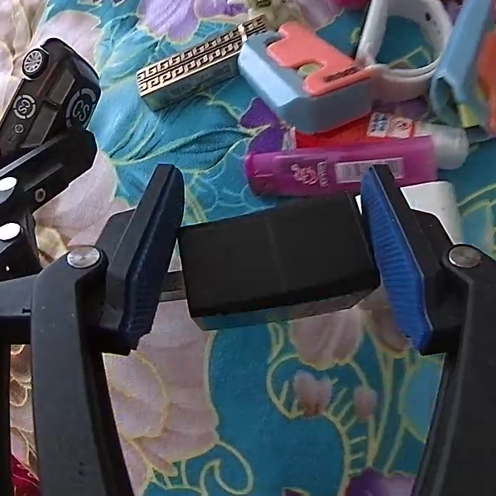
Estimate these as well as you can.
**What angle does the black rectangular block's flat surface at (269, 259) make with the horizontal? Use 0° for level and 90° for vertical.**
7 deg

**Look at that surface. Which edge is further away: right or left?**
Left

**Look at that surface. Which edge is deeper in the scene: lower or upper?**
Upper

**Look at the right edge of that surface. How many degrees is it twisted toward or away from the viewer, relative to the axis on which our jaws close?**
Toward by 9 deg

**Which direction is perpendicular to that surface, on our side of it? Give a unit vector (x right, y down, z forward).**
(-0.19, -0.29, -0.94)

